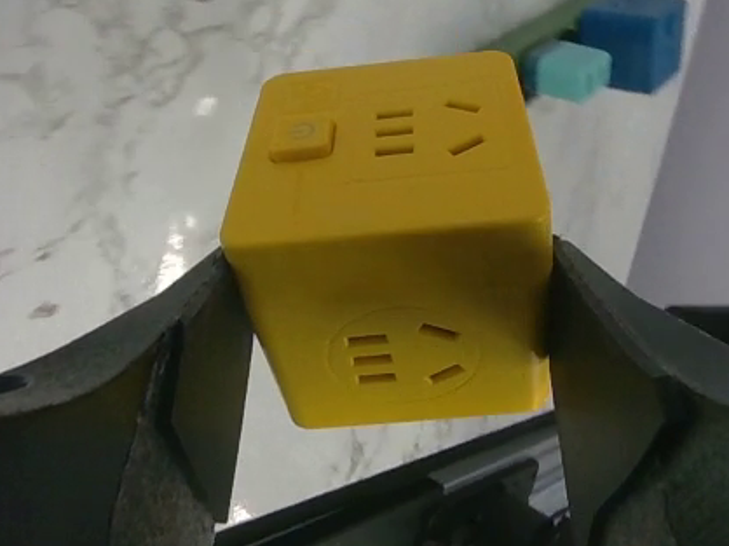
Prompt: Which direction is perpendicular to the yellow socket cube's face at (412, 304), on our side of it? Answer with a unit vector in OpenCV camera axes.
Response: x=-0.03, y=0.68, z=-0.73

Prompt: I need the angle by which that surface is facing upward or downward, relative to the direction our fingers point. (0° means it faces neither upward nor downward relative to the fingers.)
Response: 16° up

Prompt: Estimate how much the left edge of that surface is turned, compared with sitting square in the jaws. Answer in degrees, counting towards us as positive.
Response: 1

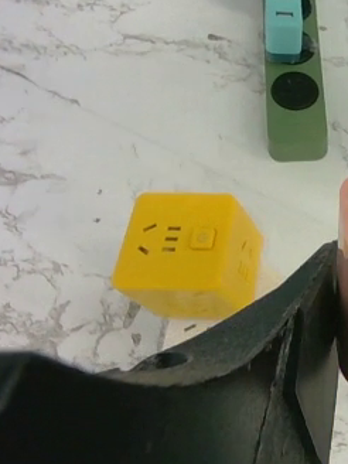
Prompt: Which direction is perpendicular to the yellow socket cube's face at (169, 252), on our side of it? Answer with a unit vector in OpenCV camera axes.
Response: x=-0.38, y=-0.42, z=-0.83

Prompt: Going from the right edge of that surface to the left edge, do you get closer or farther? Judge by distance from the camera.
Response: farther

